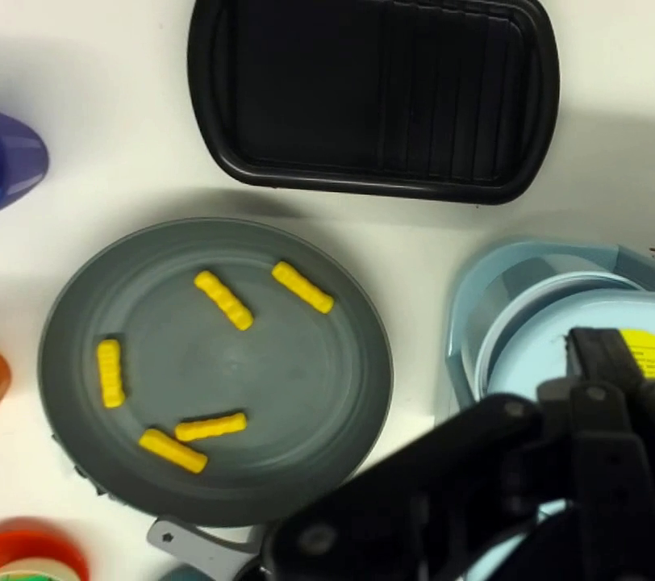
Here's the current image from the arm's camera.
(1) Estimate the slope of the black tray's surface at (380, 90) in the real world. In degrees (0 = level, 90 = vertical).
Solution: 1°.
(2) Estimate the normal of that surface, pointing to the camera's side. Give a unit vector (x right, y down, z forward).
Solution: x=-0.09, y=0.29, z=-0.95
